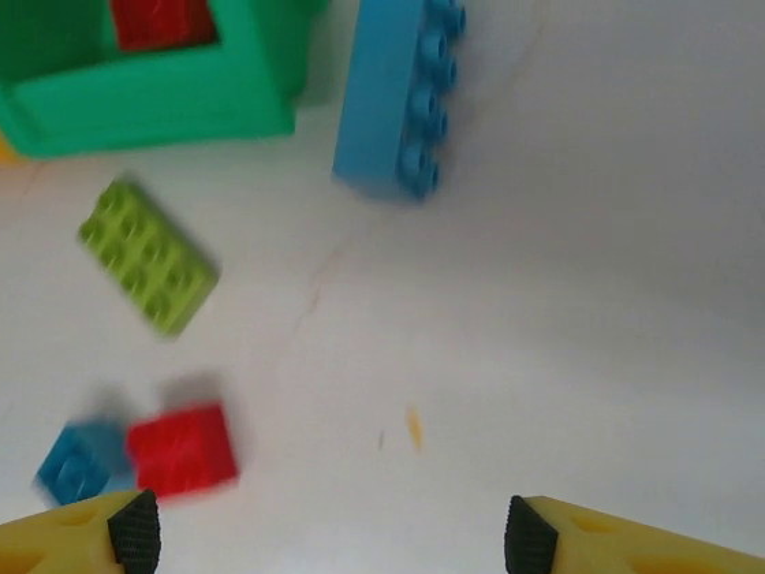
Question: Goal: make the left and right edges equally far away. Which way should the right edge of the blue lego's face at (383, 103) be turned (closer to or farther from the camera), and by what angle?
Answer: Turn it farther from the camera by 19°

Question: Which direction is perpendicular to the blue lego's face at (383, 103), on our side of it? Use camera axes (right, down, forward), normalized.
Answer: (-0.30, -0.05, -0.95)

